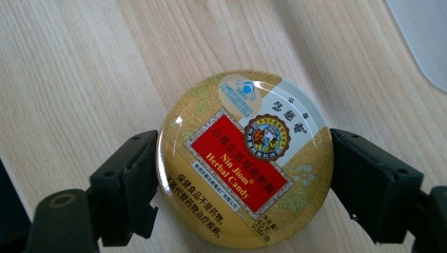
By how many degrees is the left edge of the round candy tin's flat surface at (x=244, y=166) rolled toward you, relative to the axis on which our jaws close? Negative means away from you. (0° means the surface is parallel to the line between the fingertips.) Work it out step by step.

Normal (right, down, forward): [0.02, -0.02, -1.00]
Line between the fingertips: [1.00, 0.01, 0.01]
Result: 0

